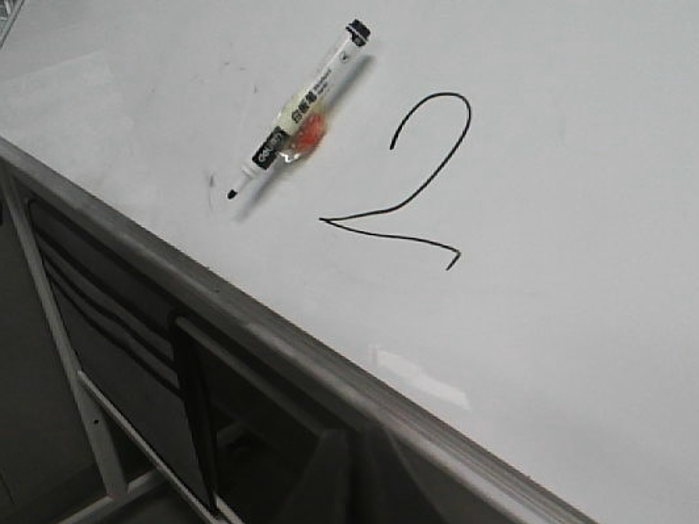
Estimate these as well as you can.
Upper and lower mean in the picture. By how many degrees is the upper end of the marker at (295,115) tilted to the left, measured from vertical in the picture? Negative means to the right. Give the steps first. Ends: upper (365,26); lower (229,199)
Result: -38
